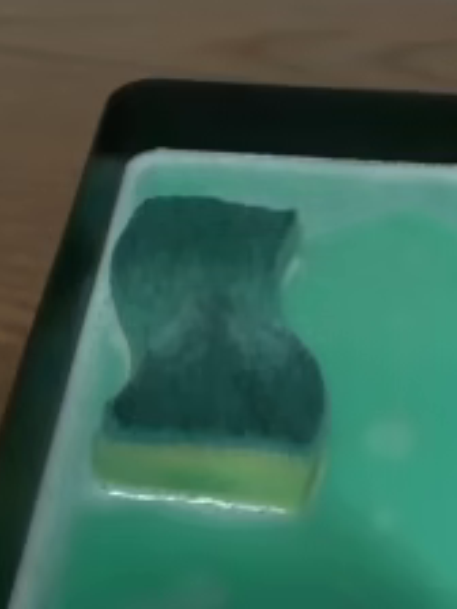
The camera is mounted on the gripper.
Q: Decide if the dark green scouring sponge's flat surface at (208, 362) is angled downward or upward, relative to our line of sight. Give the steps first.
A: Normal (right, down, forward): [0.05, -0.73, -0.68]
Result: up
